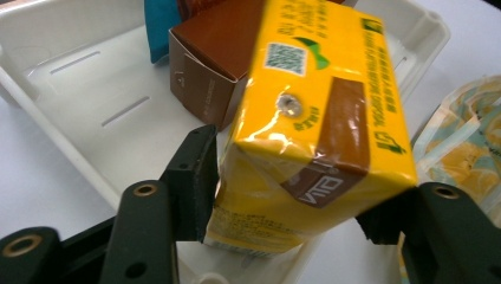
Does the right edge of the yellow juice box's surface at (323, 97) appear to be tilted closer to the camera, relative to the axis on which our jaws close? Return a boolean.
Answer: false
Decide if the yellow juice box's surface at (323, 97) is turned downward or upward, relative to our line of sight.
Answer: up
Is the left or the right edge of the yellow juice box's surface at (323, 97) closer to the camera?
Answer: left
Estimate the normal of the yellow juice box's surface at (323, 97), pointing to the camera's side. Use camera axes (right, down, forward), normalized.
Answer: [0.15, -0.49, -0.86]
